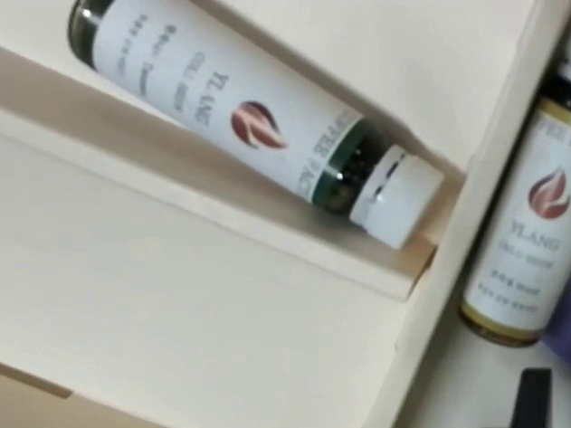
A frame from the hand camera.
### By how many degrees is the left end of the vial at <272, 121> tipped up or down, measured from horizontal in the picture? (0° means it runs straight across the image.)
Up by 31°.

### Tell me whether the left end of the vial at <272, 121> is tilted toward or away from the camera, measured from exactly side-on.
Away from the camera.

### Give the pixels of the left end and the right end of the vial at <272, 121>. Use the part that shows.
<75, 3> and <424, 212>

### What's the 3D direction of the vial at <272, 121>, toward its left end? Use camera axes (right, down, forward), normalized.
[-0.85, -0.50, 0.17]

